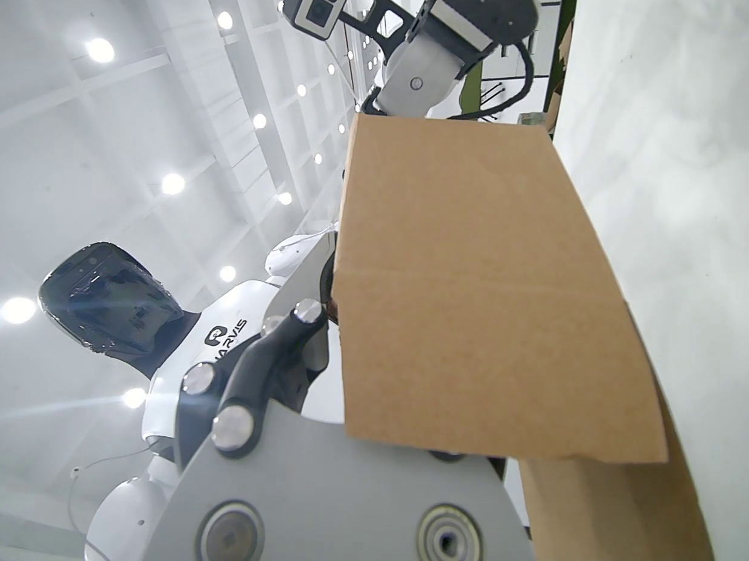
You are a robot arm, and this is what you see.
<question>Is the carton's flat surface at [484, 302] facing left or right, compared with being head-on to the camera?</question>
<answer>right</answer>
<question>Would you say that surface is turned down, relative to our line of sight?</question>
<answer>no</answer>
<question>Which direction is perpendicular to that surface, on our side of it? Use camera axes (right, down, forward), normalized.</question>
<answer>(0.11, -0.44, -0.89)</answer>
